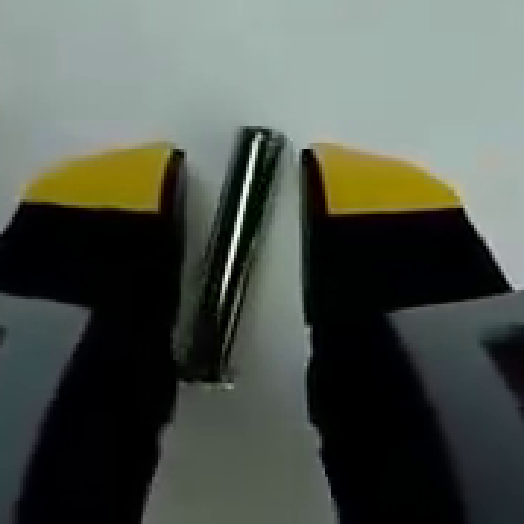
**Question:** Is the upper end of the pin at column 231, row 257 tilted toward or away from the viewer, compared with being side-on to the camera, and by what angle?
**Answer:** away by 1 deg

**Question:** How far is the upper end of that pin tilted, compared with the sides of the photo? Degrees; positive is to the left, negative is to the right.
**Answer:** -13

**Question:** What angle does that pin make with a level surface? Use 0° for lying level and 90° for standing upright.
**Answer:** 2 deg

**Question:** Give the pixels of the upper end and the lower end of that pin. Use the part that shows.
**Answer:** column 259, row 127 and column 201, row 383

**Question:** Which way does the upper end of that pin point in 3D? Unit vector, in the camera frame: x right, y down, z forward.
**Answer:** (0.19, -0.98, 0.01)

